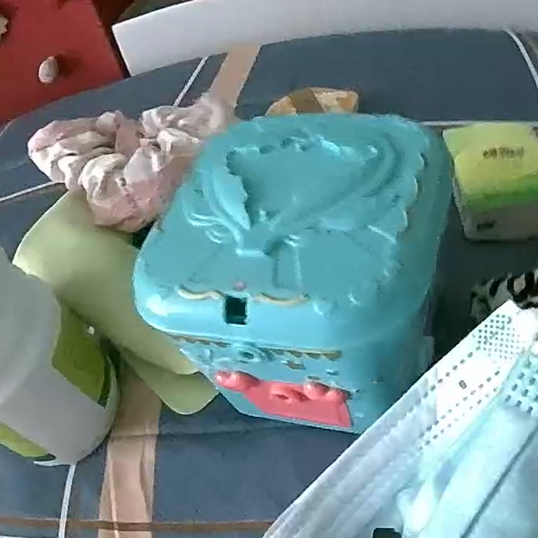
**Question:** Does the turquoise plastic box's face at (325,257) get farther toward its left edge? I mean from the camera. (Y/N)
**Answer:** Y

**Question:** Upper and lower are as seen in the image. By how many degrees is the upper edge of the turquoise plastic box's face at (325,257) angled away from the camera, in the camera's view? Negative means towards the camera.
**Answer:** 37

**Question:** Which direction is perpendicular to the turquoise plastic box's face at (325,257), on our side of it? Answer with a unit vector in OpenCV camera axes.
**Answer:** [-0.30, -0.57, -0.77]

